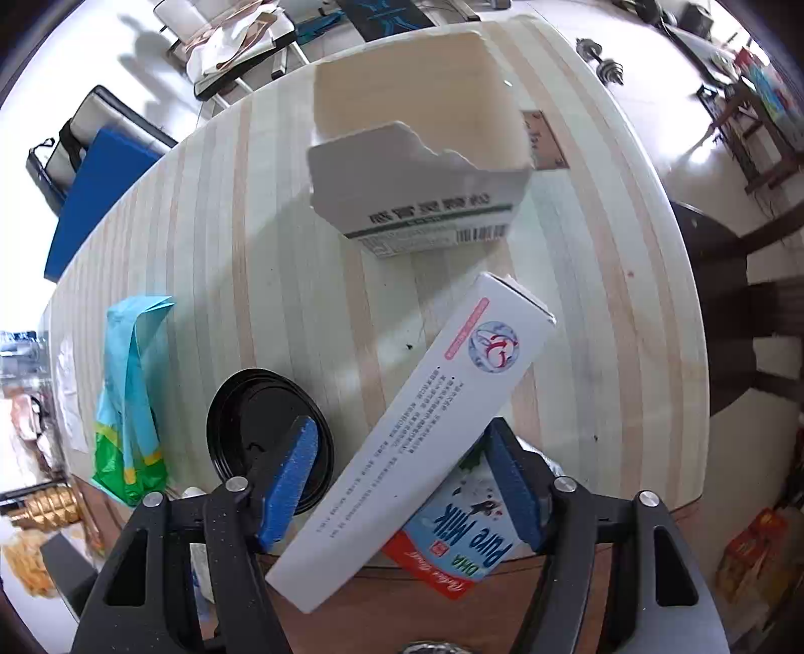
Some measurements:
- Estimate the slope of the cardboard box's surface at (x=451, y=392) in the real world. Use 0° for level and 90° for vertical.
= 3 degrees
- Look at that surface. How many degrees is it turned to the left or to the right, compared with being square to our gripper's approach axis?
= left by 11 degrees
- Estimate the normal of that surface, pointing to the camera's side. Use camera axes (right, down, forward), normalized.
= (-0.17, -0.02, -0.99)
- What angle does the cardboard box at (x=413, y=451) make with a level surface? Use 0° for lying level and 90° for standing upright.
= 1 degree
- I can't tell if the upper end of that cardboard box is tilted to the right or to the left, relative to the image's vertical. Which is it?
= right
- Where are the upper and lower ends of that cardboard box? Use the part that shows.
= (x=524, y=287) and (x=286, y=598)
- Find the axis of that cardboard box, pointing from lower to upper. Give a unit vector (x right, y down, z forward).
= (0.55, -0.84, -0.05)
